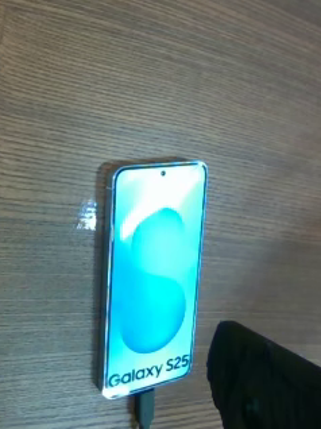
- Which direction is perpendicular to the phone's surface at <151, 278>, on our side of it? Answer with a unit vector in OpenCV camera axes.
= x=0.64, y=0.21, z=-0.74
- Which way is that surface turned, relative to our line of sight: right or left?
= Right
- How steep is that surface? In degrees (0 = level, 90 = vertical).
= 2 deg
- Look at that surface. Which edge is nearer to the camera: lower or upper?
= Upper
